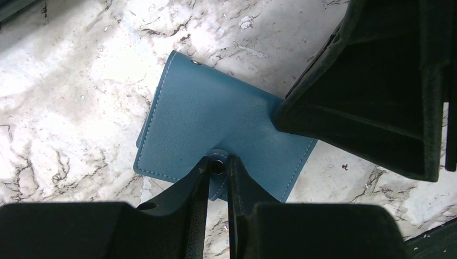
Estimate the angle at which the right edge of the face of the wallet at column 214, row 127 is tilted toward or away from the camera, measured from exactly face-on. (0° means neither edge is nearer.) 0°.
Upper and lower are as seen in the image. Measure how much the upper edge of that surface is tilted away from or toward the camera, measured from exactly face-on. 14° toward.
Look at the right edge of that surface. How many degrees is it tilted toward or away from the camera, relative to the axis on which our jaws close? 3° away.
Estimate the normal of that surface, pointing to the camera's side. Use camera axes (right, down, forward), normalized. (0.06, 0.25, -0.97)
